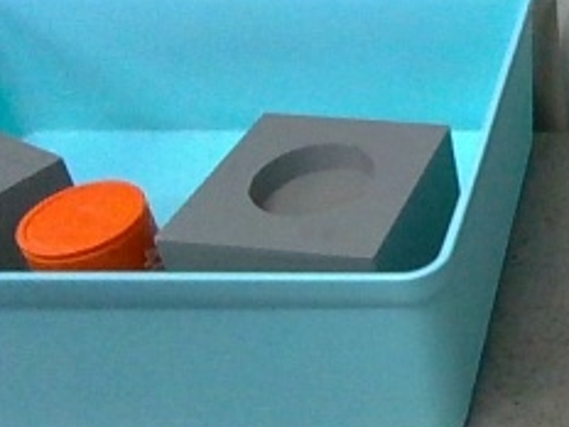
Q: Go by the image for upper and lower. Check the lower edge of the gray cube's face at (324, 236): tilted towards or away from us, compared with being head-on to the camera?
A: towards
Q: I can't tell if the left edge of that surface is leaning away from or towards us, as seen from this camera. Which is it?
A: away
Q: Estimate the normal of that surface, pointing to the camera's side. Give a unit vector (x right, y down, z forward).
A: x=-0.22, y=-0.79, z=-0.56
